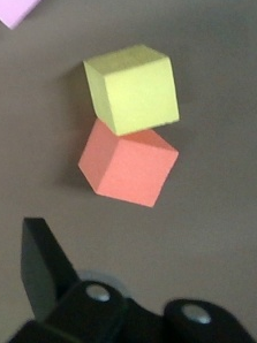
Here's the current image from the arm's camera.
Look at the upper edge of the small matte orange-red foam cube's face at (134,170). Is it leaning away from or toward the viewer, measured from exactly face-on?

Toward the viewer

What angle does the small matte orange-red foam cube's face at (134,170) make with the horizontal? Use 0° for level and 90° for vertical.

1 degree

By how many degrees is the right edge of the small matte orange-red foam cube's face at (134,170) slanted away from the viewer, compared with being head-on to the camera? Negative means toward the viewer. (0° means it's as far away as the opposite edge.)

23

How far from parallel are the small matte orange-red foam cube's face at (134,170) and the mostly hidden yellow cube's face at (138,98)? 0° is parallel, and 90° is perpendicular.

1 degree

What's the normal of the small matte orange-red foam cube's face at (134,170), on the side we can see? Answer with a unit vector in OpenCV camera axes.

(0.34, 0.46, -0.82)

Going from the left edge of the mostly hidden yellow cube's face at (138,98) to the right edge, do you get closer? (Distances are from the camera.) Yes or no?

No

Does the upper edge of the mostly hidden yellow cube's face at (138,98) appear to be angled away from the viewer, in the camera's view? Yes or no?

No

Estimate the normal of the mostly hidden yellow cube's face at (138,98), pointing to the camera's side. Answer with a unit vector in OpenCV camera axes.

(0.36, 0.45, -0.82)

